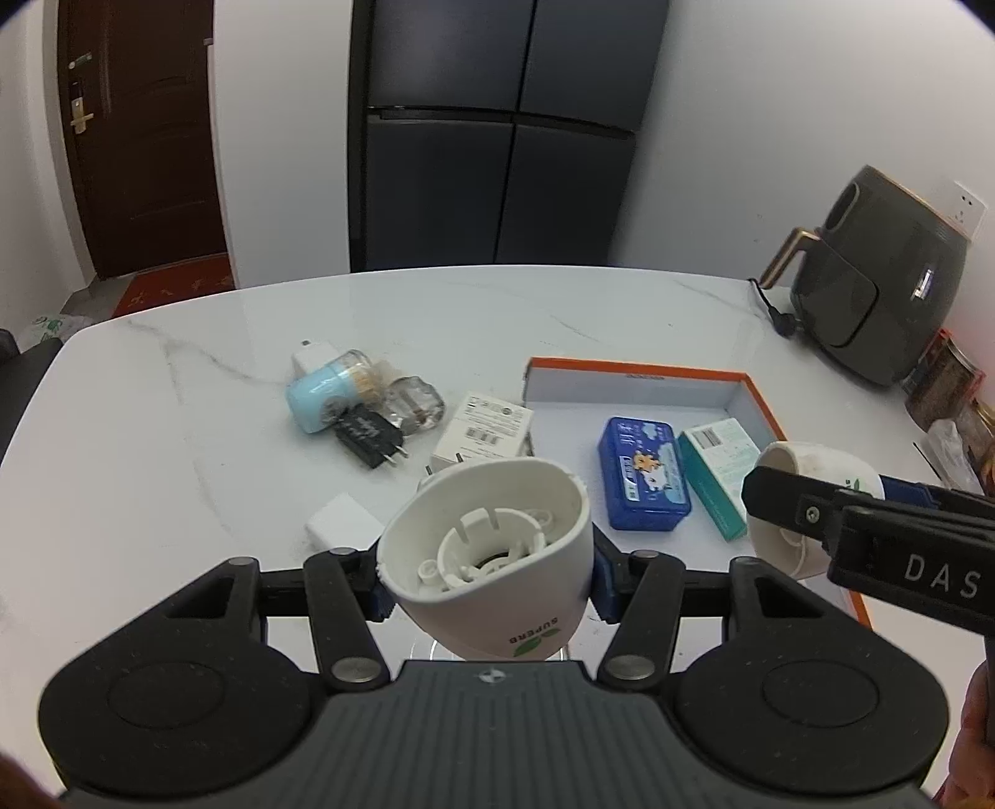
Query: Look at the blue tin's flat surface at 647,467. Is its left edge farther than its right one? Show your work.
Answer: Normal (right, down, forward): x=0.13, y=-0.69, z=-0.71
Result: Nope
